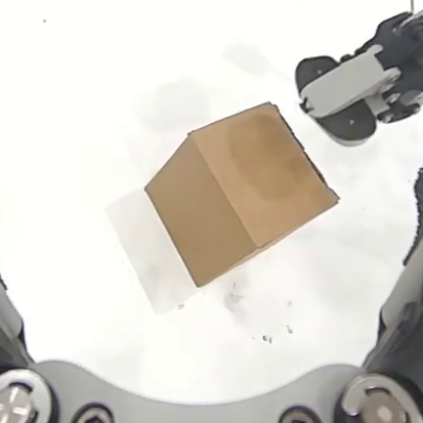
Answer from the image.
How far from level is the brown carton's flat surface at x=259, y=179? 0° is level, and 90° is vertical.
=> 7 degrees.
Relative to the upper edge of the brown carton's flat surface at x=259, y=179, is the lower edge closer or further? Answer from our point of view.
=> Closer.
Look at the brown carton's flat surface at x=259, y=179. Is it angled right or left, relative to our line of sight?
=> Right.
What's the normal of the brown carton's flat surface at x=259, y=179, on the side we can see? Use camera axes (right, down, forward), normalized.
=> x=0.40, y=-0.29, z=-0.87
